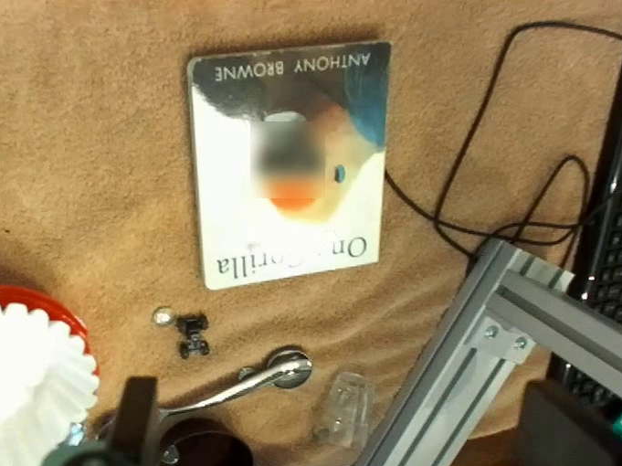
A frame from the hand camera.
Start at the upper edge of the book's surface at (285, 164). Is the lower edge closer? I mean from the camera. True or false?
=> false
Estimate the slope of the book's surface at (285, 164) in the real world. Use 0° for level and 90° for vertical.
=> 1 deg
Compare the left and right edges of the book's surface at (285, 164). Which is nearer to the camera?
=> the left edge
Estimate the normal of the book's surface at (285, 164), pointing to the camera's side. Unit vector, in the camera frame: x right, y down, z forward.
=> x=0.39, y=0.33, z=-0.86
